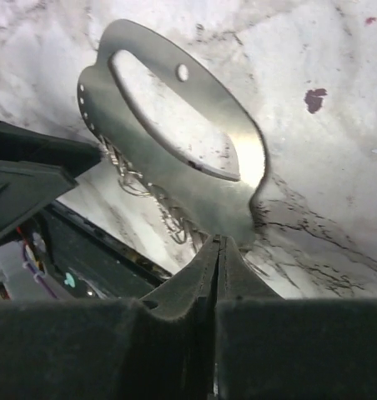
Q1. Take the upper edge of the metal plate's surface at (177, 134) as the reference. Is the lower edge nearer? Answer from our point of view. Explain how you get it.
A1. Normal (right, down, forward): [-0.70, 0.37, -0.60]
Result: No

